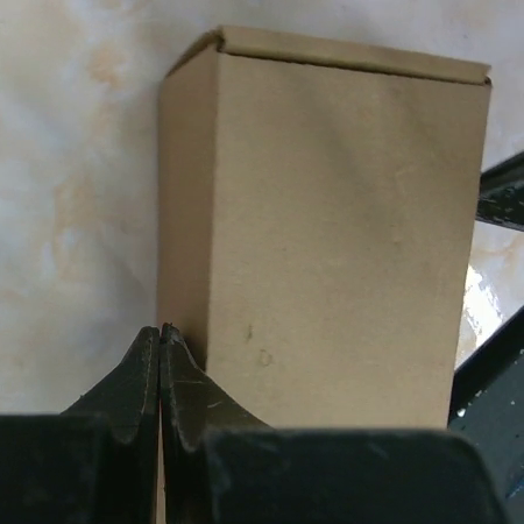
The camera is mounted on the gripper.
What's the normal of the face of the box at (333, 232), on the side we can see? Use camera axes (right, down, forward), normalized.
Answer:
[0.47, 0.15, -0.87]
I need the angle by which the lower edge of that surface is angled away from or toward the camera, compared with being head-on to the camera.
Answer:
7 deg away from the camera
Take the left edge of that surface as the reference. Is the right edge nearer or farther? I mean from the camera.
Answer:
farther
